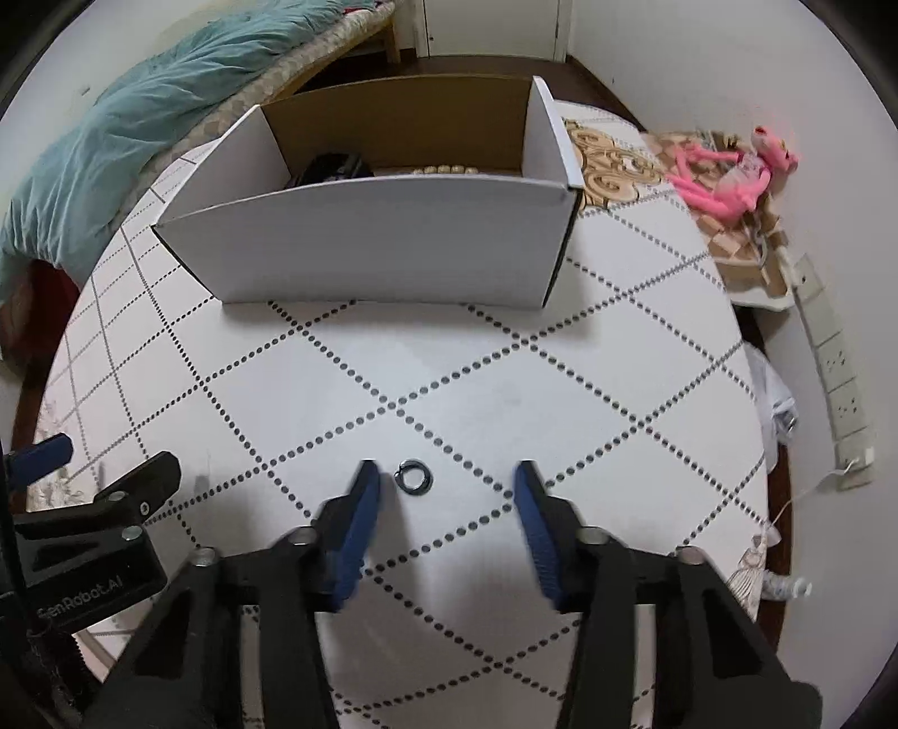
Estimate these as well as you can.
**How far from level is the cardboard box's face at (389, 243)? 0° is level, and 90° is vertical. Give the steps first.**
Normal (right, down, forward): (-0.08, 0.92, -0.39)
Up: (-0.04, -0.42, -0.91)
Result: 88°.

